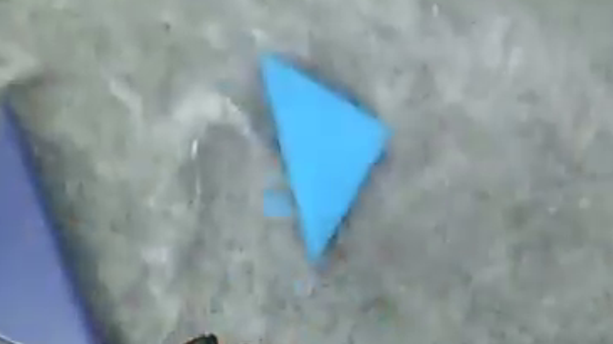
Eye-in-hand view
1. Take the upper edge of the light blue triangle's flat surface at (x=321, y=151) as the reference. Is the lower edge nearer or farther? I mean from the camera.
nearer
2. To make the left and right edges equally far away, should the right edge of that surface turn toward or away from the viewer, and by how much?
turn it 5° toward the viewer
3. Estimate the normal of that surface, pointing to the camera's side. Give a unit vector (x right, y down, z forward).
(0.07, -0.14, -0.99)
